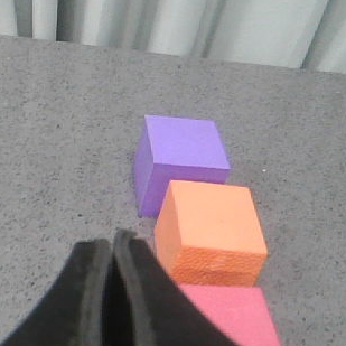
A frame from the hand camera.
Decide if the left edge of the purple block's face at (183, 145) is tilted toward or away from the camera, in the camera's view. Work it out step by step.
Normal (right, down, forward): x=0.22, y=-0.72, z=-0.66
Result: toward
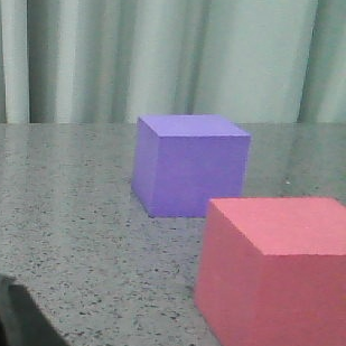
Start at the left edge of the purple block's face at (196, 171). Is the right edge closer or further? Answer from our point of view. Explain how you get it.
Normal (right, down, forward): x=0.25, y=0.34, z=-0.90
Result: further
